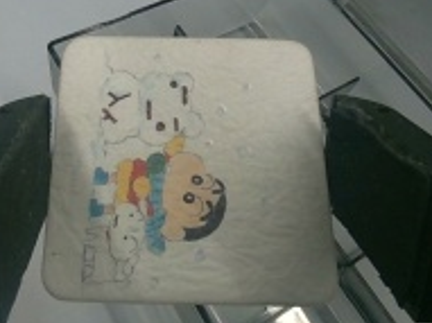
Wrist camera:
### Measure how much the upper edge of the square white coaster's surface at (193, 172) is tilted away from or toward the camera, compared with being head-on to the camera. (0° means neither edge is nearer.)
12° away from the camera.

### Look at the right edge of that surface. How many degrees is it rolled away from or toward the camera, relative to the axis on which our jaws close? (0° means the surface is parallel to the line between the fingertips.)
0°.

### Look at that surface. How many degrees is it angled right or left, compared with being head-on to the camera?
5° right.

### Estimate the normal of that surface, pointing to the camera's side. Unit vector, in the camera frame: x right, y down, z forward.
[0.14, -0.23, -0.96]

